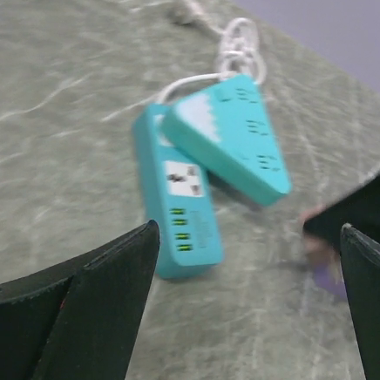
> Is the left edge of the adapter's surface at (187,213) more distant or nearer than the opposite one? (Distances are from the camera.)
nearer
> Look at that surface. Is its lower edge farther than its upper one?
no
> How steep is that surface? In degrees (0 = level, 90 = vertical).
4 deg
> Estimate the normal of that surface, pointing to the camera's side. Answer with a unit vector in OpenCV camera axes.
x=0.50, y=-0.45, z=-0.74
